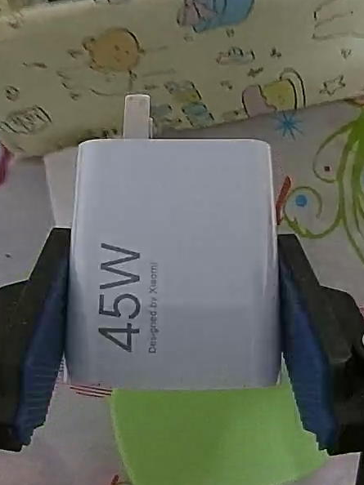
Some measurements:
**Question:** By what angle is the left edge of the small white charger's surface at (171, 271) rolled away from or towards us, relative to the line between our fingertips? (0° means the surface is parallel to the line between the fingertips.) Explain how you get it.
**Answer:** Normal (right, down, forward): x=-0.03, y=-0.21, z=-0.98
Line between the fingertips: x=1.00, y=0.00, z=0.04
Result: Away by 4°

